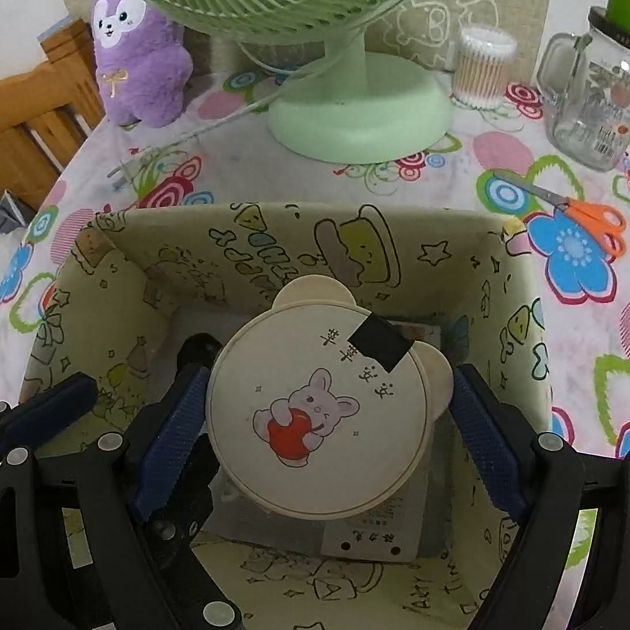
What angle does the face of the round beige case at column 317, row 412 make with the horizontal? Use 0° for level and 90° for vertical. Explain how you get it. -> Normal (right, down, forward): [-0.05, -0.23, -0.97]
Up: [-0.14, -0.39, -0.91]
Result: 11 deg
